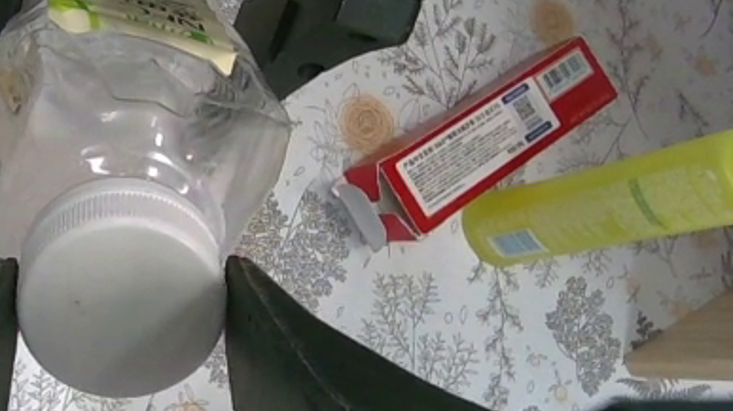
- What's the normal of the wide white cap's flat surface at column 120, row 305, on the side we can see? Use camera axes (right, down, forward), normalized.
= [0.35, 0.34, -0.87]
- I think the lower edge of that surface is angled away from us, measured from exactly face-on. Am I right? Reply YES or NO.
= YES
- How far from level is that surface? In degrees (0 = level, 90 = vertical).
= 32°
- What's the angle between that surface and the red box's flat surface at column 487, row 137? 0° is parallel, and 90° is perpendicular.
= 32°
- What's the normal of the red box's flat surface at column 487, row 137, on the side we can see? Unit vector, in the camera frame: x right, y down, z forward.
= [0.51, -0.18, -0.84]
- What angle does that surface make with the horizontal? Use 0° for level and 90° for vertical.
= 1°
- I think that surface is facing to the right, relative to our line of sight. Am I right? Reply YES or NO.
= YES
